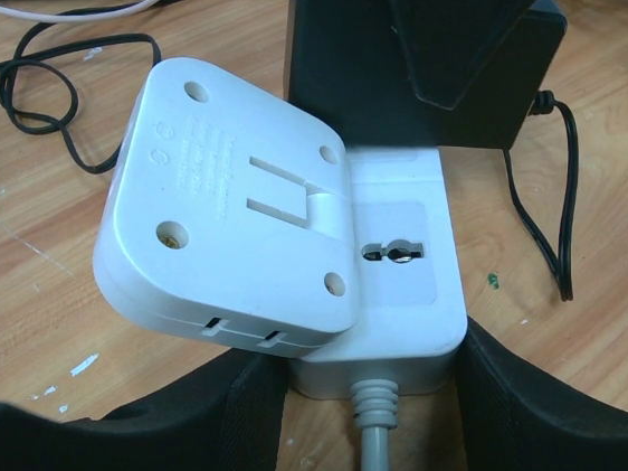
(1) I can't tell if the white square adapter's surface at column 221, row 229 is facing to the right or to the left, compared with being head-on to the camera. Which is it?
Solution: right
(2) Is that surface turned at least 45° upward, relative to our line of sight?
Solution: no
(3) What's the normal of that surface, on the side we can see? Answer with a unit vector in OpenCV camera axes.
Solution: x=0.52, y=-0.51, z=-0.69
